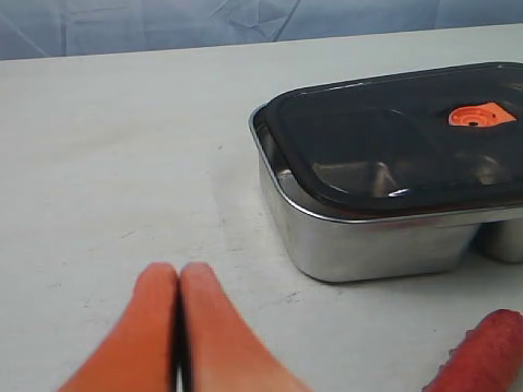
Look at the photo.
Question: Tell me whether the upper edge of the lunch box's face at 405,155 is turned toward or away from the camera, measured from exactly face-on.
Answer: Away from the camera.

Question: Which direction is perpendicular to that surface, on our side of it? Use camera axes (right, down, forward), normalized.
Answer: (-0.05, -0.77, -0.64)

